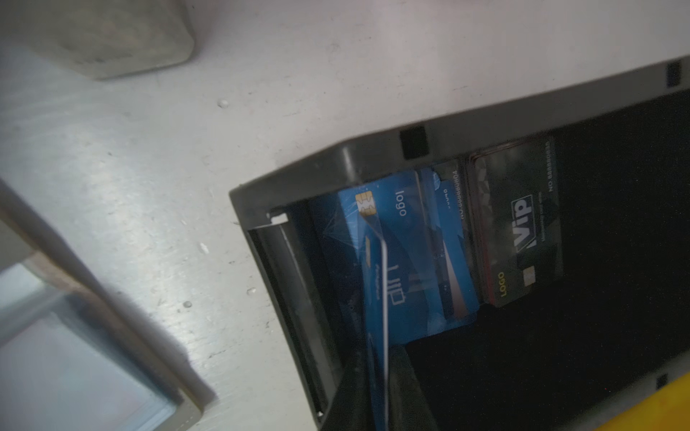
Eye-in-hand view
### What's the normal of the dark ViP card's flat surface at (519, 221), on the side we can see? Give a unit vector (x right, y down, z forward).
x=0.14, y=0.11, z=-0.98

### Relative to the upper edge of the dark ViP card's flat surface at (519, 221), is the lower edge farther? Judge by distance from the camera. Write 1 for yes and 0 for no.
1

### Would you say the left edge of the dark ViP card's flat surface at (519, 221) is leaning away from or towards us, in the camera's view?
towards us

